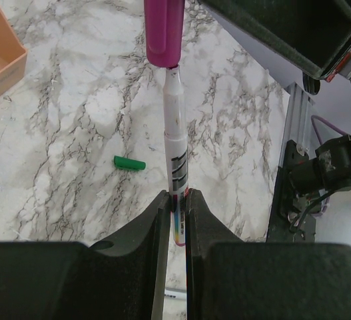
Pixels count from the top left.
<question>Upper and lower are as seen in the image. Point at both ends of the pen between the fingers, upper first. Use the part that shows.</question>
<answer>(173, 65) and (180, 245)</answer>
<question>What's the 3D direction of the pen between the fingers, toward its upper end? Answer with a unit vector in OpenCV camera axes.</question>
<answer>x=-0.03, y=-0.74, z=-0.67</answer>
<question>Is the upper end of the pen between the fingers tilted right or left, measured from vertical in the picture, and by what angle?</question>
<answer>Left by 2 deg</answer>
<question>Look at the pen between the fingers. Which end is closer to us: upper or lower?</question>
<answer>The upper end</answer>
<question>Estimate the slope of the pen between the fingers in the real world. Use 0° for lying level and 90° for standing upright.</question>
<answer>50 deg</answer>
